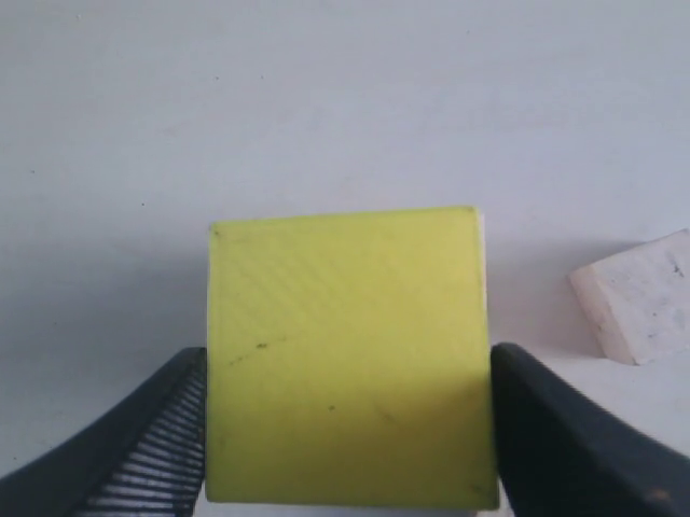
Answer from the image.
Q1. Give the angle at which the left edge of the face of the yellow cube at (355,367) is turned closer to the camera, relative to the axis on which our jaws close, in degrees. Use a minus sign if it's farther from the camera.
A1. -8

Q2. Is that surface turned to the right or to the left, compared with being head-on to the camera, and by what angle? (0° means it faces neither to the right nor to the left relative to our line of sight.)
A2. Left by 6°.

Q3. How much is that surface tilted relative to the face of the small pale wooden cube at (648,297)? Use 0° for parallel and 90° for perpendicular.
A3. 5°.

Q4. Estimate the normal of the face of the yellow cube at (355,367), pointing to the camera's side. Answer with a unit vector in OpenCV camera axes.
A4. x=-0.12, y=-0.12, z=-0.99

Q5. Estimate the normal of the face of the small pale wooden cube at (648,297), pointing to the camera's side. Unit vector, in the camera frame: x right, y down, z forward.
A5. x=-0.21, y=-0.11, z=-0.97

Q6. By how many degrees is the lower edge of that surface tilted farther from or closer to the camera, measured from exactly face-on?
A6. Closer by 3°.

